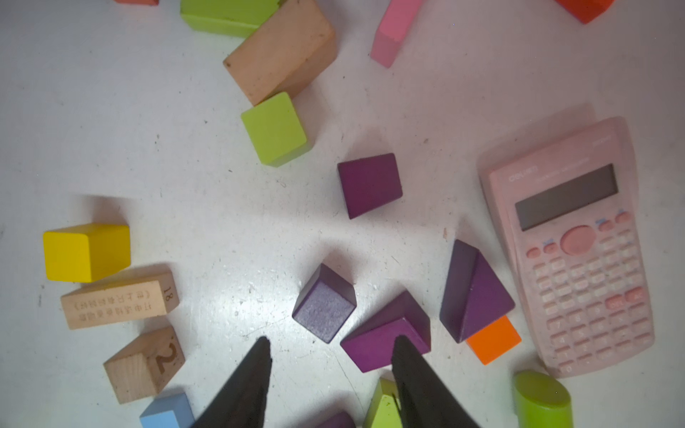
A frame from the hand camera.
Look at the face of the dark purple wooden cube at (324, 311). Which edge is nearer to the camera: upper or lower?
the upper edge
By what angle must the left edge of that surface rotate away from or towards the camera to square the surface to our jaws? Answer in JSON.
{"turn": "none", "degrees": 0}
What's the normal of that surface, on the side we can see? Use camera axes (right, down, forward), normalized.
(0.05, 0.14, -0.99)
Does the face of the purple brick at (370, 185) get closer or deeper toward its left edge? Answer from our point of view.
closer
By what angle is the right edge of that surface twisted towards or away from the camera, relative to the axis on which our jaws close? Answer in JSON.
{"direction": "away", "degrees": 39}
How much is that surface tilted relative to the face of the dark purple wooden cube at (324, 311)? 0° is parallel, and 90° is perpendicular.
40 degrees
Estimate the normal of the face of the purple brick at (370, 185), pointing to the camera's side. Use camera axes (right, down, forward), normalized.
(0.67, -0.02, -0.75)
